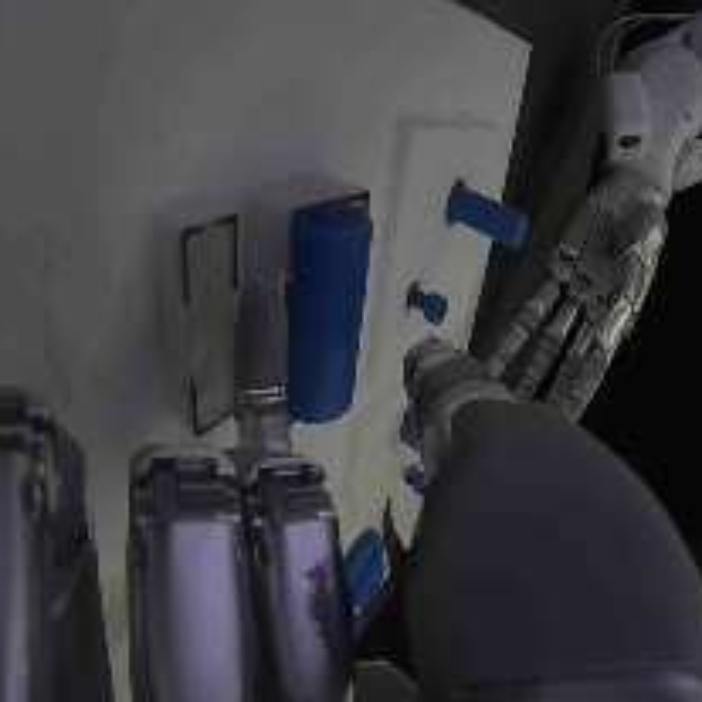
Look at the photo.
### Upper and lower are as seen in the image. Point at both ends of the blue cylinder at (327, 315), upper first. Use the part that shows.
(333, 205) and (321, 423)

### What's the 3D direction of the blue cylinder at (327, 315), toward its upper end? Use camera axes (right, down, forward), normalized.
x=0.08, y=-0.85, z=-0.51

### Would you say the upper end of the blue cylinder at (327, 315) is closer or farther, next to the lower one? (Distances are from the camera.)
Closer.

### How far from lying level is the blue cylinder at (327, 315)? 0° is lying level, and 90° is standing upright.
1°.

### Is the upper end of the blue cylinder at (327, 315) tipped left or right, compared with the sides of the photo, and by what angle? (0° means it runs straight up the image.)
3° right.

